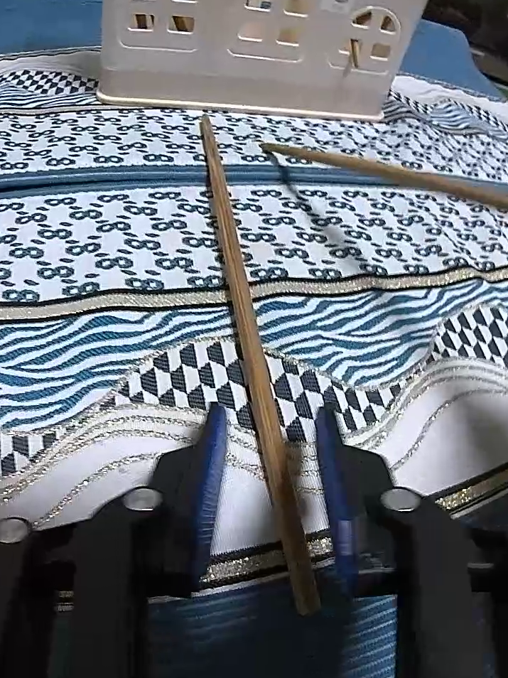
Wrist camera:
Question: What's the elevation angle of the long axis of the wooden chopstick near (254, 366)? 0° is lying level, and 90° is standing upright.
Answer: 1 deg

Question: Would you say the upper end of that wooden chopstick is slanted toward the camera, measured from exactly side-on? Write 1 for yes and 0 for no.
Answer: 0

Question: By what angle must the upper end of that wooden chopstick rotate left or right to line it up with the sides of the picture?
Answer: Turn it 12 deg right

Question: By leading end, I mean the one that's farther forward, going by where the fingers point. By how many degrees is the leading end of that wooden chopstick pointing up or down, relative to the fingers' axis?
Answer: 43 deg up

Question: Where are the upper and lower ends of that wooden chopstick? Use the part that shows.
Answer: (205, 115) and (310, 613)

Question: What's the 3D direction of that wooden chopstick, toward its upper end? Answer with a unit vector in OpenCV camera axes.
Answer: (-0.19, -0.87, 0.45)

